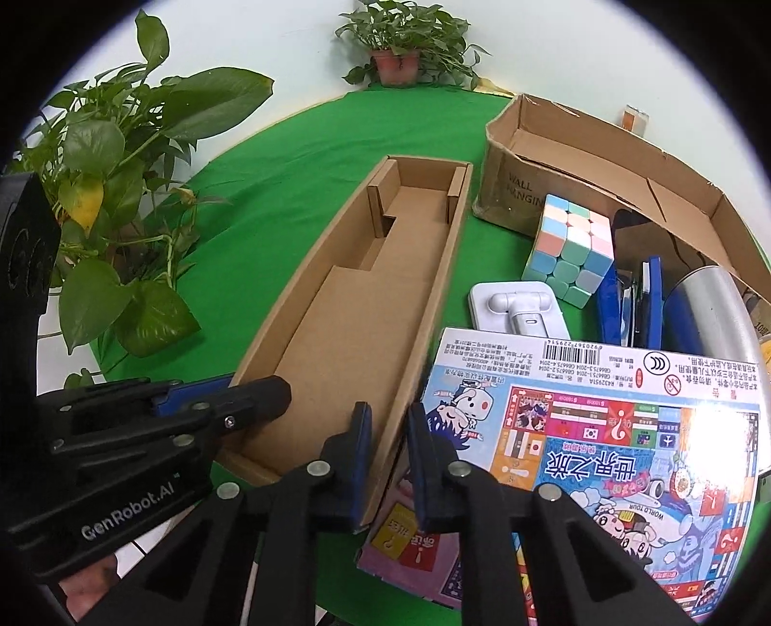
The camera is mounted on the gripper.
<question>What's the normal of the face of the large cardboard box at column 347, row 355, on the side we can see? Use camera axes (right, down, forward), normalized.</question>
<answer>(-0.14, -0.59, -0.80)</answer>
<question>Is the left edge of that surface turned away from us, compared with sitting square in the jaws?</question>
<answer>Yes.</answer>
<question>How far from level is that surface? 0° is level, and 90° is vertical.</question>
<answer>3°.</answer>
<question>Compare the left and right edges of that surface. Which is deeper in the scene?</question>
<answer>Left.</answer>
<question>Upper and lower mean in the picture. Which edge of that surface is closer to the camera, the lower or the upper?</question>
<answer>Lower.</answer>
